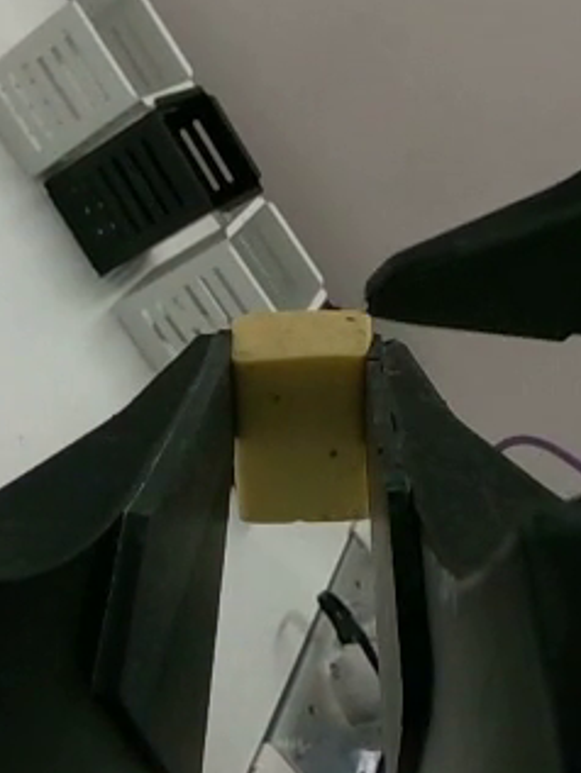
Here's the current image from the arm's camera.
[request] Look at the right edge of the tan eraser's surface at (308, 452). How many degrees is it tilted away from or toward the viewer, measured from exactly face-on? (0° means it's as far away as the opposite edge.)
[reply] 5 deg away from the viewer
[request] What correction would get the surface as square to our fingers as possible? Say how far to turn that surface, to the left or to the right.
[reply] turn it 6 deg to the left
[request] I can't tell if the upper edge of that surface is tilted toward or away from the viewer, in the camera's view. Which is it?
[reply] toward the viewer
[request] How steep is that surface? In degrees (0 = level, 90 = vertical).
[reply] 75 deg
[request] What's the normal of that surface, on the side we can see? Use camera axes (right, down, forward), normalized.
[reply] (0.05, 0.55, -0.83)
